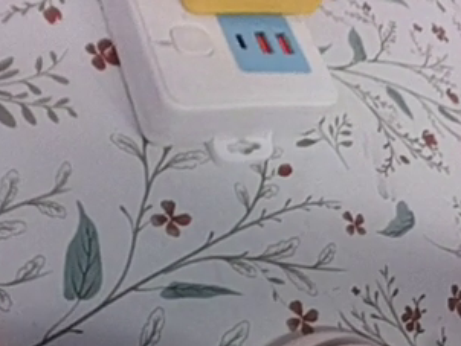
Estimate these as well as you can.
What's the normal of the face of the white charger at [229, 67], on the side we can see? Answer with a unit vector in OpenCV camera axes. x=0.39, y=-0.44, z=-0.81
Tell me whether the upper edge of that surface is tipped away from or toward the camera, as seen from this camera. Away
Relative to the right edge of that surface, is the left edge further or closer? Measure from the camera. Closer
